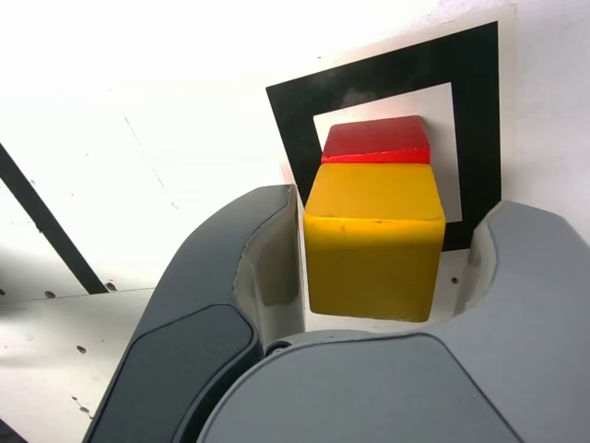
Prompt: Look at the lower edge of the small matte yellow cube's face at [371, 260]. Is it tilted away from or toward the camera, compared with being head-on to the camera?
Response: Away from the camera

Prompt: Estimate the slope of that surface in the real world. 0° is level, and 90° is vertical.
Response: 6°

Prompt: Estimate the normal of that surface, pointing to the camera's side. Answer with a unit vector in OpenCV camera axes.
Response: [-0.21, 0.44, -0.87]

